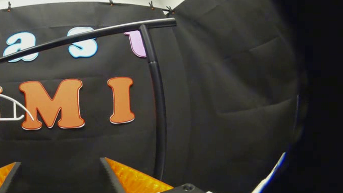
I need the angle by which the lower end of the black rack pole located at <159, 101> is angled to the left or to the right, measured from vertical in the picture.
6° right

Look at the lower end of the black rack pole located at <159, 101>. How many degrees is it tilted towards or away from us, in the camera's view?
2° away

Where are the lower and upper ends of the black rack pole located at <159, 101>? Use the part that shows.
<156, 179> and <141, 24>

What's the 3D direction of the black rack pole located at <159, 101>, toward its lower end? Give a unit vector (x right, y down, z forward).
(0.11, 0.99, 0.00)

